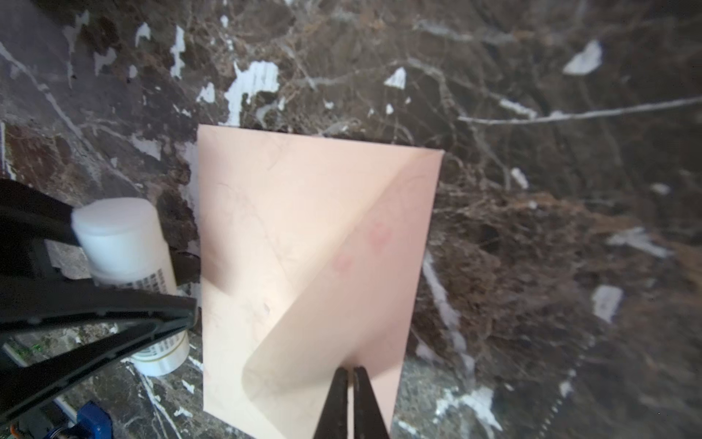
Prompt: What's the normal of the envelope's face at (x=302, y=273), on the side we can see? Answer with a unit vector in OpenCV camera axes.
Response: [-0.33, 0.20, -0.92]

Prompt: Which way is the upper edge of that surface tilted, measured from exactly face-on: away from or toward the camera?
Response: toward

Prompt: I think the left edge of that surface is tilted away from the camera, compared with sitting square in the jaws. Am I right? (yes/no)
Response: yes

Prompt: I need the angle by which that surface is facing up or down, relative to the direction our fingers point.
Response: 15 deg up

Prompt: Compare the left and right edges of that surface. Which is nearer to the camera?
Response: right

